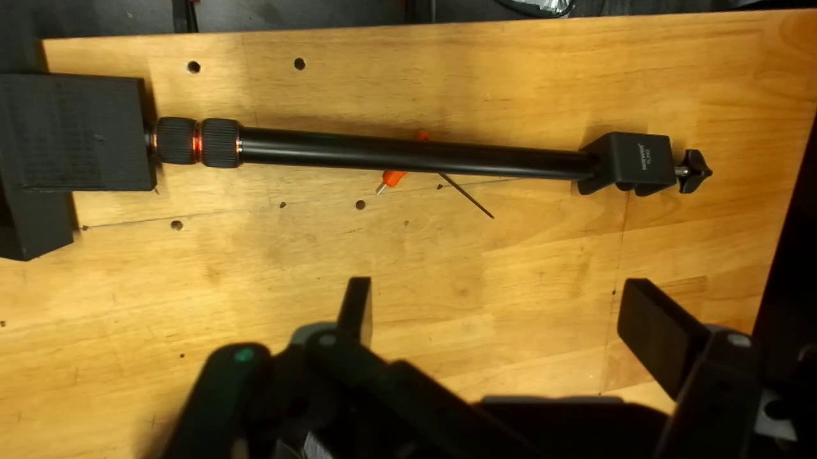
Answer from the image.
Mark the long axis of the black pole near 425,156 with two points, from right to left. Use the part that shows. 709,173 and 148,140
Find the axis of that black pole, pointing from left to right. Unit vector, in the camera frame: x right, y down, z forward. [0.96, 0.01, 0.28]
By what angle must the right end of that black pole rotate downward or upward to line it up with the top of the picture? Turn it 3 degrees up
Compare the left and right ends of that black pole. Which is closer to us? Left
